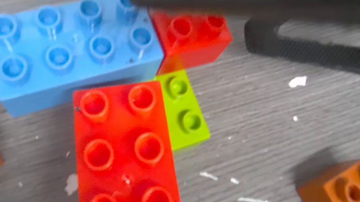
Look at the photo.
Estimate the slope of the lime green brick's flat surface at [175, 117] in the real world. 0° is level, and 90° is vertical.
10 deg
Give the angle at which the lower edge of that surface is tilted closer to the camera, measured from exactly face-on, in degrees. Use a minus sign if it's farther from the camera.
9
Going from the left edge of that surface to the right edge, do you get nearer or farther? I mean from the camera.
farther
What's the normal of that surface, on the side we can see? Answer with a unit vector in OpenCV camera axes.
(0.31, -0.20, -0.93)
